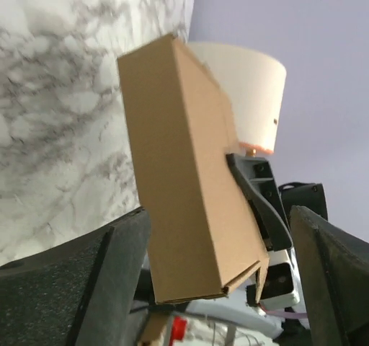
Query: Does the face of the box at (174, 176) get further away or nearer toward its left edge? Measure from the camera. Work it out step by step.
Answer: Normal (right, down, forward): [-0.50, -0.10, -0.86]
Result: Further away
